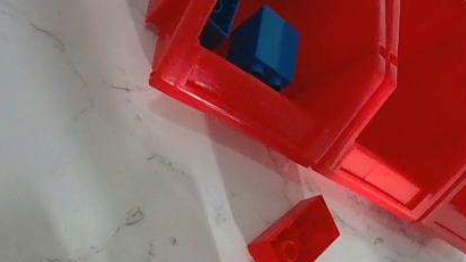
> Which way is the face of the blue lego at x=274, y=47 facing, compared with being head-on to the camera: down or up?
up
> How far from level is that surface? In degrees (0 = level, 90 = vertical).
3°
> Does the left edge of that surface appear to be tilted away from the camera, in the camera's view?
nope
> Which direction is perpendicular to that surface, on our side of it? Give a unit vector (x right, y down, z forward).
(0.60, -0.32, -0.73)
